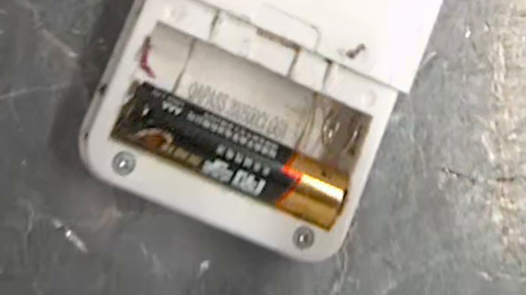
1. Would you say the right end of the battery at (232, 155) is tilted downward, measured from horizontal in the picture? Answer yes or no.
Yes
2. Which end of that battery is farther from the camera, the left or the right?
Right
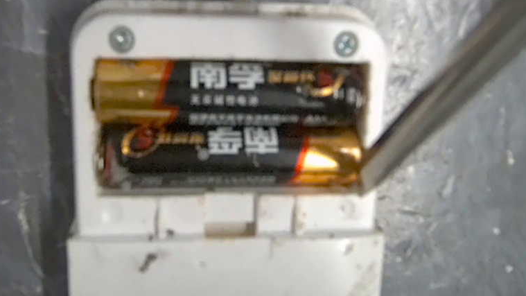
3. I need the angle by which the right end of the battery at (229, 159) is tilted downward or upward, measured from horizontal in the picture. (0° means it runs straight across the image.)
Up by 1°
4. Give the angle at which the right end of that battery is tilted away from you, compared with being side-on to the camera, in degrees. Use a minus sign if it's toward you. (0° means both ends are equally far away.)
7
